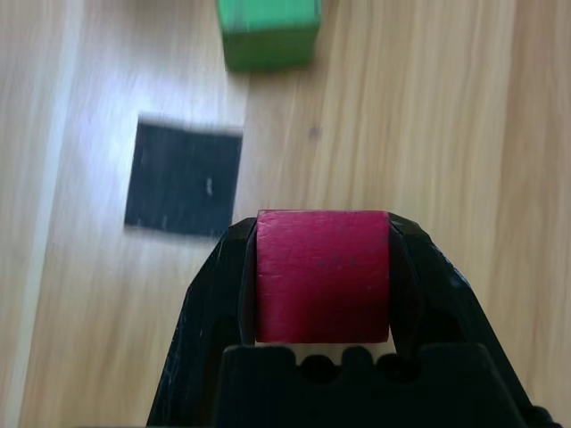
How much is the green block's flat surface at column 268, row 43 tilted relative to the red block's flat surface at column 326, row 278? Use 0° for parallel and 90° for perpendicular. 89 degrees
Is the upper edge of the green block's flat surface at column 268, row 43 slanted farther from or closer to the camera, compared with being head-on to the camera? closer
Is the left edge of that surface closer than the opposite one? yes
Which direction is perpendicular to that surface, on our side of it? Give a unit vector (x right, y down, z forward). x=0.16, y=0.99, z=-0.03
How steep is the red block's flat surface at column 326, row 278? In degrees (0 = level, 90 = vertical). 9 degrees
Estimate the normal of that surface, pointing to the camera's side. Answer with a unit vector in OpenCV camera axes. x=0.00, y=-0.04, z=-1.00
